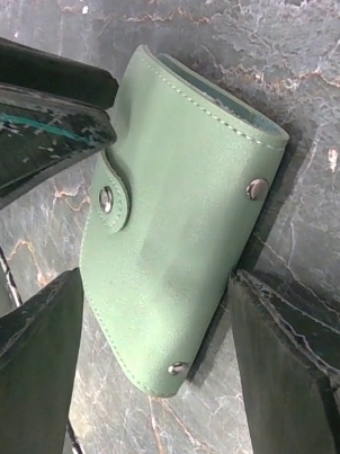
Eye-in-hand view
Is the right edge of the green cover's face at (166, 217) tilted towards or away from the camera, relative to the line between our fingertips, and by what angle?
towards by 52 deg

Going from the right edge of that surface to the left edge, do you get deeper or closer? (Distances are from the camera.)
deeper

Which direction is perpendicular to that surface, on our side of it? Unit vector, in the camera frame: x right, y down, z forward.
x=-0.78, y=0.07, z=-0.62

